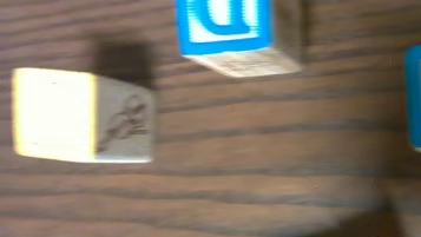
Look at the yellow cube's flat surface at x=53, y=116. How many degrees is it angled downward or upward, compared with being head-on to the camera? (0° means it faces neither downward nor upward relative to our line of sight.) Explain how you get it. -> Normal (right, down, forward): (-0.48, -0.13, -0.87)
Result: upward by 8 degrees
